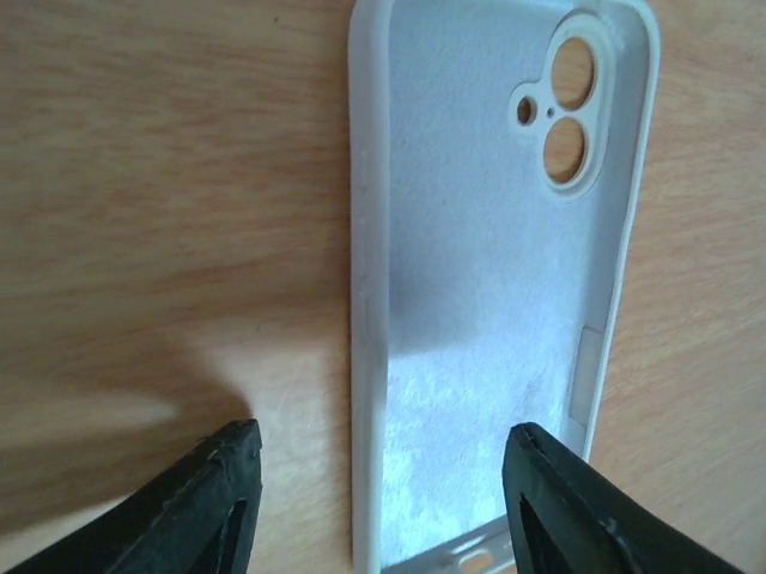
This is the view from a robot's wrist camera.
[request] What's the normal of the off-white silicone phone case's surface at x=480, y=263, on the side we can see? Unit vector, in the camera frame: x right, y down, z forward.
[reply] [0.50, 0.29, -0.82]
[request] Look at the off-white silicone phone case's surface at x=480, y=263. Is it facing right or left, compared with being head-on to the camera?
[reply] right
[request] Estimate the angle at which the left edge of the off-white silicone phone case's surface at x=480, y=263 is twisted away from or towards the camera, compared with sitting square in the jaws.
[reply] towards the camera by 30 degrees
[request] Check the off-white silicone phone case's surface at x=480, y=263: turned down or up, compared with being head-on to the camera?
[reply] down
